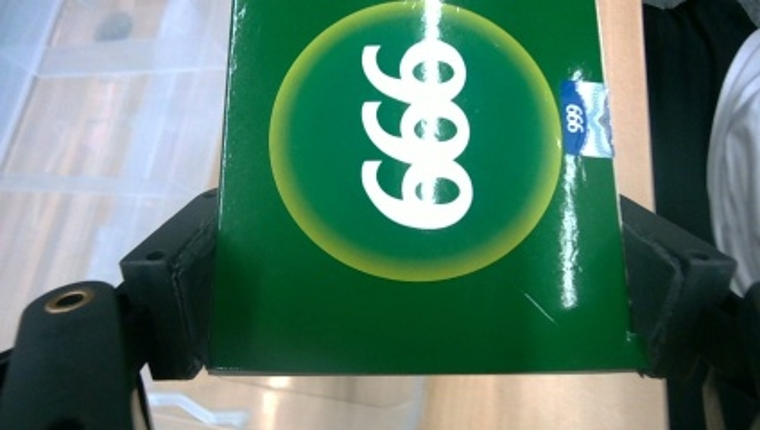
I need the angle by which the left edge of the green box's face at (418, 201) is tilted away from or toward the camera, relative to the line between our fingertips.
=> 0°
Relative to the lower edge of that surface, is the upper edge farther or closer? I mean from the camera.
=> farther
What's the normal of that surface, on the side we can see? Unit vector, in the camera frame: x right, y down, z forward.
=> x=0.00, y=-0.17, z=-0.99
